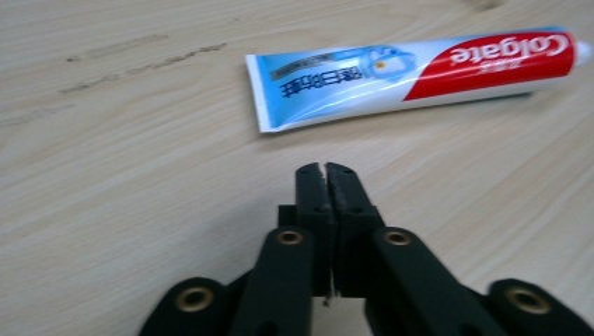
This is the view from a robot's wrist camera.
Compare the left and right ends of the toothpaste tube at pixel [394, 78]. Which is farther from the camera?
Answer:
The right end
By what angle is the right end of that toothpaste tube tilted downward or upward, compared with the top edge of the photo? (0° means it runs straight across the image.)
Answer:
Upward by 8 degrees
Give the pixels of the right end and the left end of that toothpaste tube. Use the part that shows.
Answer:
[590, 52] and [252, 96]
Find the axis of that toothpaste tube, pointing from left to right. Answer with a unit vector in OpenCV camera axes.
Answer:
x=0.98, y=-0.16, z=0.10
